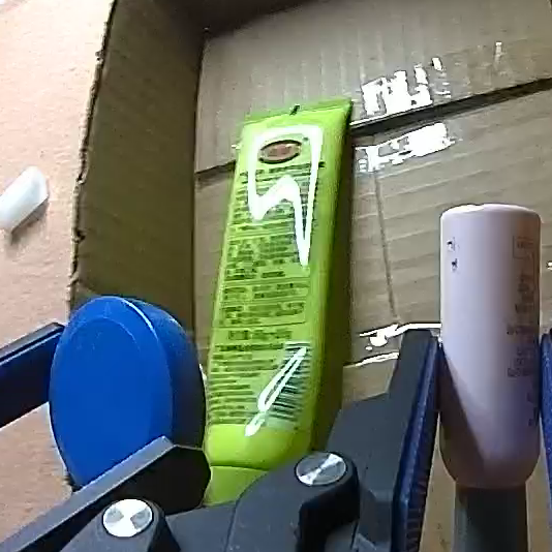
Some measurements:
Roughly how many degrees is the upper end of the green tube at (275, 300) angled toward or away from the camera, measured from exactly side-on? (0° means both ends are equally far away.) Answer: 22 degrees away
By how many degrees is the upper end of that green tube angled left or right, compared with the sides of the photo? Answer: 6 degrees right
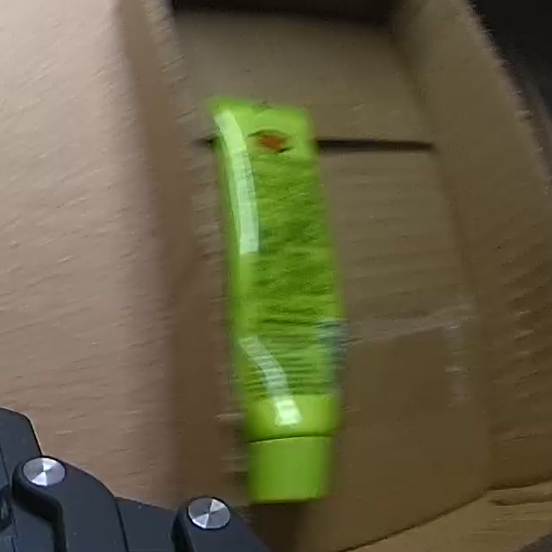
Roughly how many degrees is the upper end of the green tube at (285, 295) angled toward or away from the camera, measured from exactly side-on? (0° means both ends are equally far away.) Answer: 26 degrees away
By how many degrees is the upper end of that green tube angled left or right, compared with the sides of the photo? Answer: 5 degrees left
